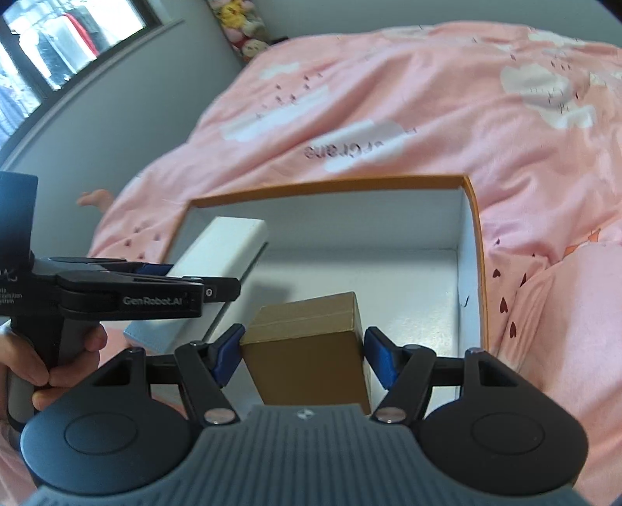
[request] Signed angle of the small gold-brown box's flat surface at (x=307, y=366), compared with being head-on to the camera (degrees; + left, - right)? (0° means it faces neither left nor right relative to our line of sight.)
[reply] 6
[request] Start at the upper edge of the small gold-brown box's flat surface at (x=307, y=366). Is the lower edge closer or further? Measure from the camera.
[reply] further
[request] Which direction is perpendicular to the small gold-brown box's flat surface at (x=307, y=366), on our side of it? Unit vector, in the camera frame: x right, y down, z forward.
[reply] x=-0.07, y=0.30, z=-0.95
